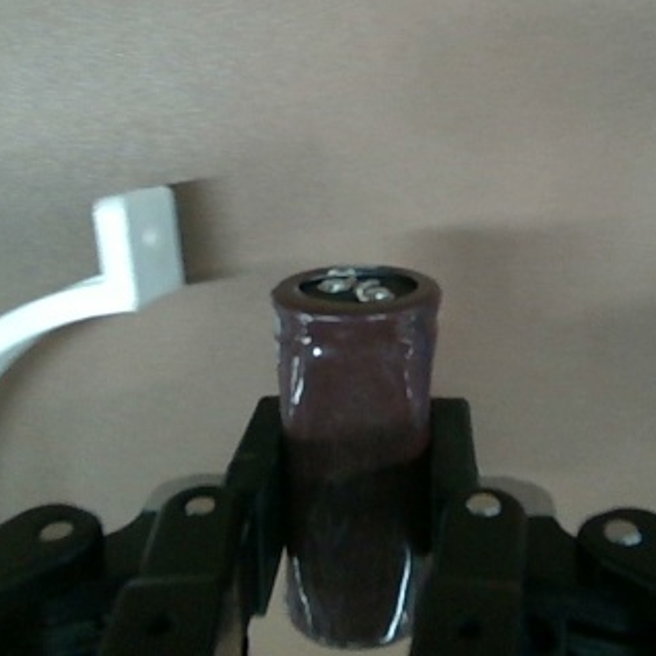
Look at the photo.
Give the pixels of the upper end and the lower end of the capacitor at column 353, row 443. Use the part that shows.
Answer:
column 354, row 265 and column 352, row 646
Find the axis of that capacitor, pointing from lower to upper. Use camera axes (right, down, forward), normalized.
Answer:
[-0.01, -0.95, -0.30]
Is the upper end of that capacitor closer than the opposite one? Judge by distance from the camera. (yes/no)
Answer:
Yes
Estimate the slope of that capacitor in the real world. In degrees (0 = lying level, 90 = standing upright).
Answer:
1 degree
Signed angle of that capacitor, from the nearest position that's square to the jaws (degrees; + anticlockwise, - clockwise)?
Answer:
-2
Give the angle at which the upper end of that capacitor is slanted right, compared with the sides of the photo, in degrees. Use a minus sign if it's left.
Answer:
0
